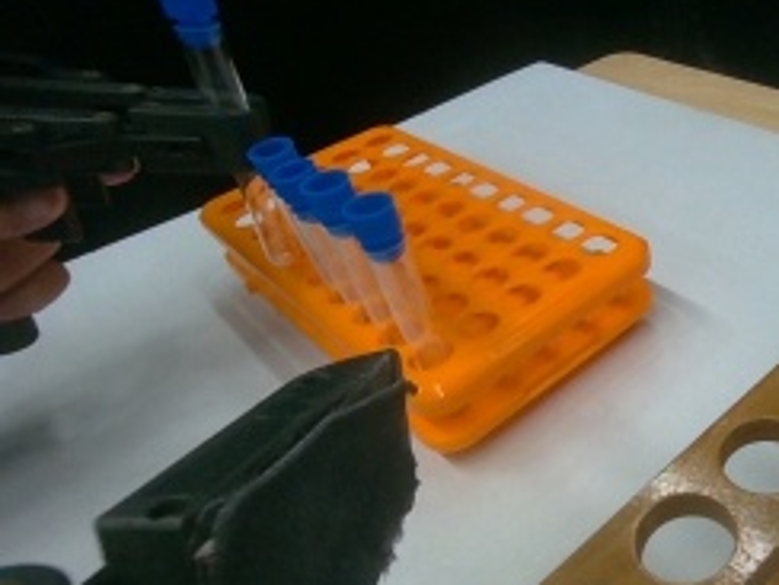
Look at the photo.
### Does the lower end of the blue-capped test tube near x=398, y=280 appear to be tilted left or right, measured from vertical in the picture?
Right.

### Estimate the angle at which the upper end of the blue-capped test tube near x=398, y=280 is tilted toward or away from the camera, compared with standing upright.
8° toward.

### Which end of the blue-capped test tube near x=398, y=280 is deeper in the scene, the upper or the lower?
Lower.

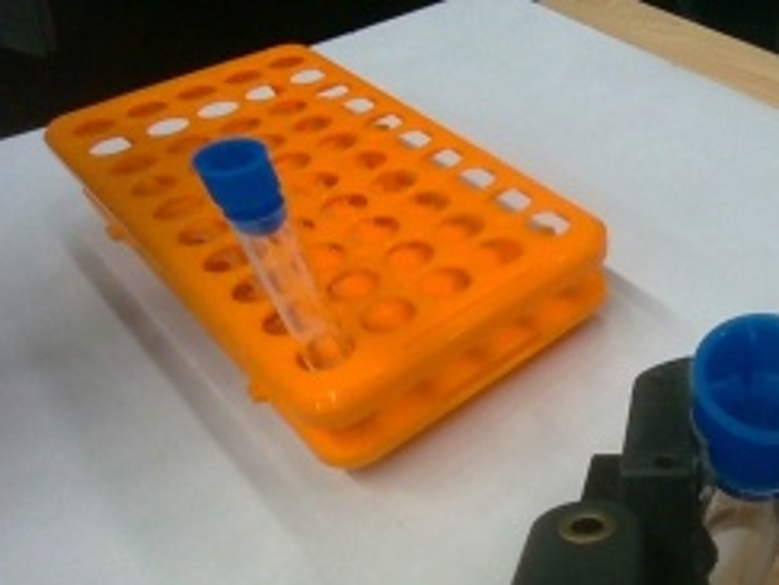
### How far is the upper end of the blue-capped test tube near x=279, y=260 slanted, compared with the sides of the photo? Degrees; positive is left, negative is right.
26

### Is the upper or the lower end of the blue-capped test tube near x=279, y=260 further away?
Lower.

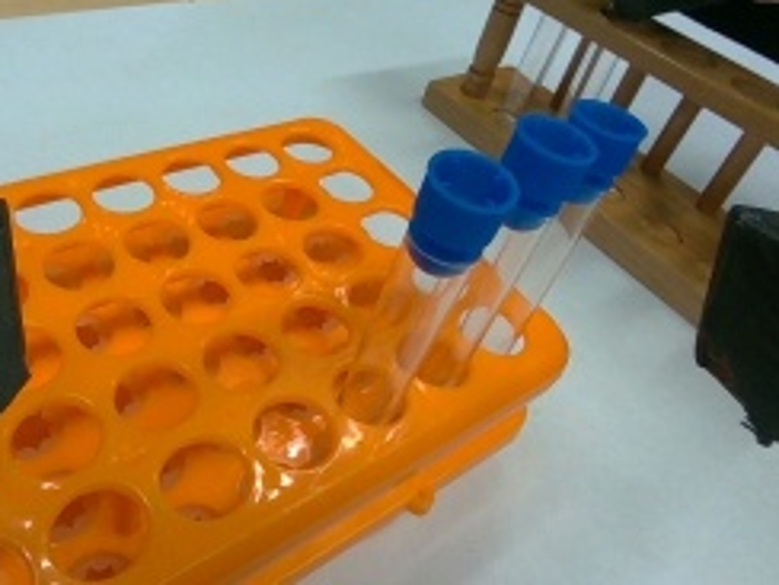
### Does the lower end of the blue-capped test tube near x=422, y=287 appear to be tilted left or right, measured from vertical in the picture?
Left.

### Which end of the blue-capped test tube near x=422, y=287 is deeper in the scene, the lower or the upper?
Lower.

